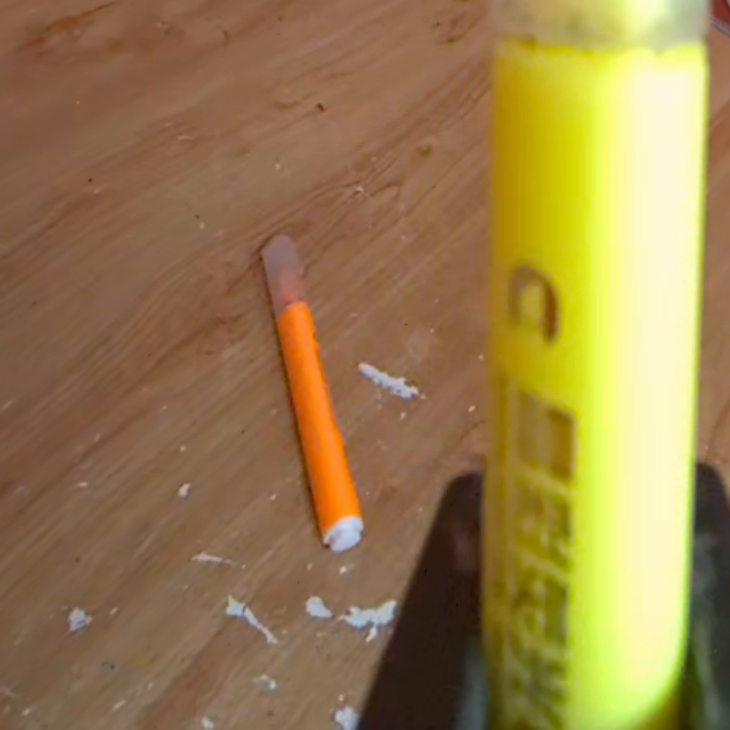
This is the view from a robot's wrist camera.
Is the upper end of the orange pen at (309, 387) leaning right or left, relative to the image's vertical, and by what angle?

left by 12 deg

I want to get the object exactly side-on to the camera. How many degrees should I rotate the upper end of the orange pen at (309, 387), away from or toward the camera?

turn it toward the camera by 31 deg

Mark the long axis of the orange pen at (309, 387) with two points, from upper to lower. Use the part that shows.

(275, 236) and (345, 551)

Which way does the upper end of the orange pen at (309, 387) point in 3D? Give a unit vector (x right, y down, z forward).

x=-0.27, y=-0.82, z=0.51

